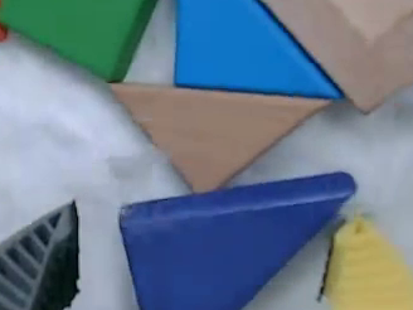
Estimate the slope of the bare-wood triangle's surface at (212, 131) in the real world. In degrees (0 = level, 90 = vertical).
5°.
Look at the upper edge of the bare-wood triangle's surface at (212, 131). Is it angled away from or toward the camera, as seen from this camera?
Toward the camera.
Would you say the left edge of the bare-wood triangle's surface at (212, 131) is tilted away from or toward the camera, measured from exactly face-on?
Away from the camera.
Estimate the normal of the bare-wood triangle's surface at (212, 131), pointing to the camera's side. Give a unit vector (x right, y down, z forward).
(-0.28, 0.26, -0.93)
